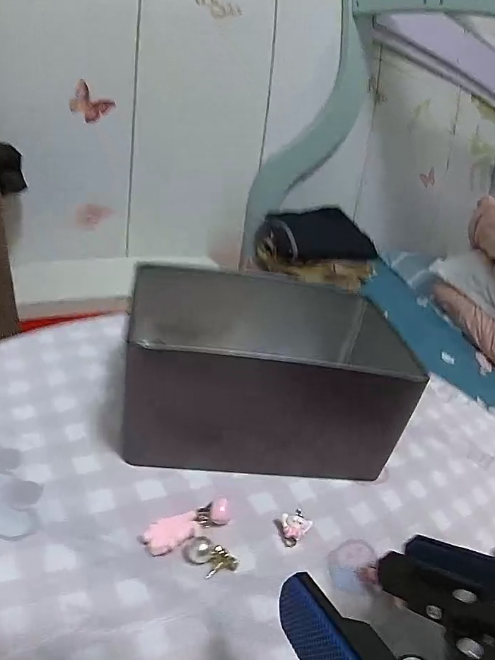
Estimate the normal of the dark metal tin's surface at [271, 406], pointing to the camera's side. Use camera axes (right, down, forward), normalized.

[0.14, 0.48, -0.86]

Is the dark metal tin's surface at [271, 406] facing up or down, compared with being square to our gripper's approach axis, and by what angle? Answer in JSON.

{"direction": "down", "degrees": 30}

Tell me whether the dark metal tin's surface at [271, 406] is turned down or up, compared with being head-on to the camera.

Down.

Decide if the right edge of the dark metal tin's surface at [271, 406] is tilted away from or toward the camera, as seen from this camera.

Away.

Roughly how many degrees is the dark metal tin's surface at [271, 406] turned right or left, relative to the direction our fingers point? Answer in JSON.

{"direction": "left", "degrees": 7}

